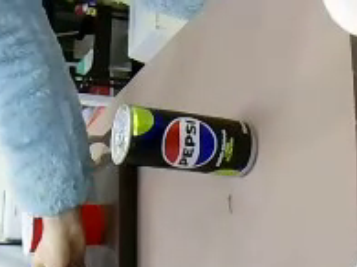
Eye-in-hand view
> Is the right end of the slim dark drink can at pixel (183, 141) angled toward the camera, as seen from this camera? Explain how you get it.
Ends: right (255, 153); left (111, 132)
Axis, left to right (right, down, forward): (0.92, 0.15, 0.37)
Result: No
